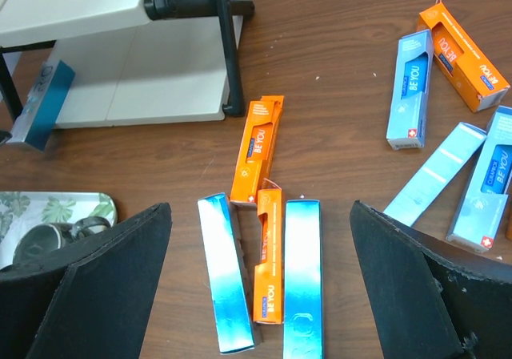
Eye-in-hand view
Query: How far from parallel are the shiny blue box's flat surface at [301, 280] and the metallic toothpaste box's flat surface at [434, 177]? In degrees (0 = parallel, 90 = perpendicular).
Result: 2°.
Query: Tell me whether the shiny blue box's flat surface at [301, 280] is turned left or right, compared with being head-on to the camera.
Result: Left.
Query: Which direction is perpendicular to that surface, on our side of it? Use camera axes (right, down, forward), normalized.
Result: x=-0.28, y=-0.34, z=-0.90
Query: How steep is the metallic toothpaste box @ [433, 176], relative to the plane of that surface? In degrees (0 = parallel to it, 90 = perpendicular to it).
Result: 2°.
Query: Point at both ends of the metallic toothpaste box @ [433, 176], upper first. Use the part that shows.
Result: [476, 126] and [395, 221]
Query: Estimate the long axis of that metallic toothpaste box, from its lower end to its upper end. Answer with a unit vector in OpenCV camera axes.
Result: x=0.68, y=-0.73, z=0.03
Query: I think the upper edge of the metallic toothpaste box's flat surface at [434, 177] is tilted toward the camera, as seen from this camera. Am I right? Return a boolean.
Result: False
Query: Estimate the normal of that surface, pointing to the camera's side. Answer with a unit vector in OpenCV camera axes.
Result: x=-0.31, y=-0.33, z=-0.89
